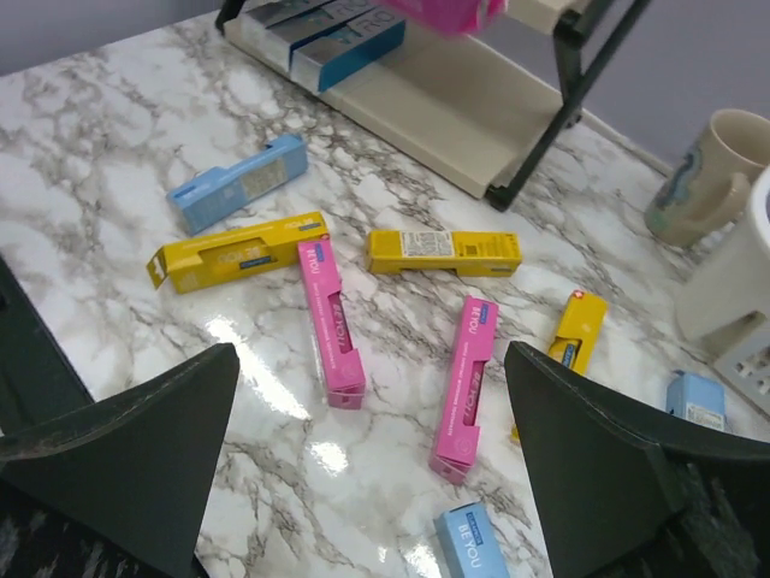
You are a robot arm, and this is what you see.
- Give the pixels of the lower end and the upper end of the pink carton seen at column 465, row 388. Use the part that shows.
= column 448, row 483 and column 481, row 298
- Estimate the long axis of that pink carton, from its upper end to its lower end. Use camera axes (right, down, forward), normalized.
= [-0.25, 0.80, -0.54]
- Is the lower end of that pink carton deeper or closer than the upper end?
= closer
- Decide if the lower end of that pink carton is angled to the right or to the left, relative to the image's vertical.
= left
